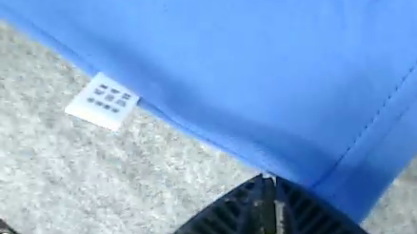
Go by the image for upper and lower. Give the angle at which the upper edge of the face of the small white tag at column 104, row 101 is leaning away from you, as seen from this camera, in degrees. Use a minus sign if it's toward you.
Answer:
40
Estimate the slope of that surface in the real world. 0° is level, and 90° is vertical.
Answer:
83°
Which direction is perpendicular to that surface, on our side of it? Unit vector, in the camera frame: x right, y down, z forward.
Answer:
(0.37, -0.60, -0.71)
